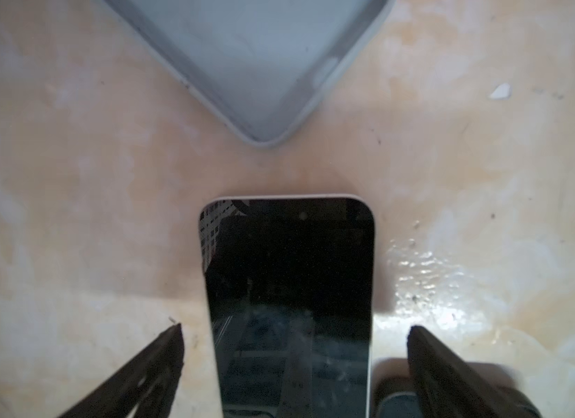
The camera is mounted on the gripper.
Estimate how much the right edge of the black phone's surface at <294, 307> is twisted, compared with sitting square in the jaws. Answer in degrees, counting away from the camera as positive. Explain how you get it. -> Normal (right, down, forward): x=-0.11, y=0.23, z=-0.97
Line between the fingertips: x=1.00, y=0.00, z=-0.02
Result: -5
